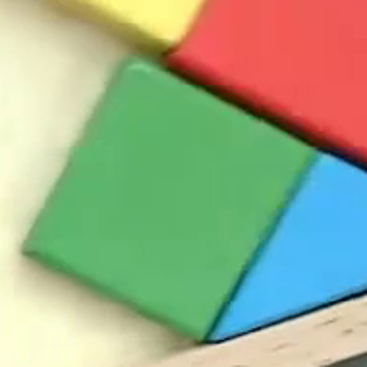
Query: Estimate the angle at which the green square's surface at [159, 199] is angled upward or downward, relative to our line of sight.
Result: 0°
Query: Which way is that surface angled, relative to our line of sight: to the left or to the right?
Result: Right
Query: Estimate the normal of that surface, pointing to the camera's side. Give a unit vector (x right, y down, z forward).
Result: (0.26, -0.02, -0.97)
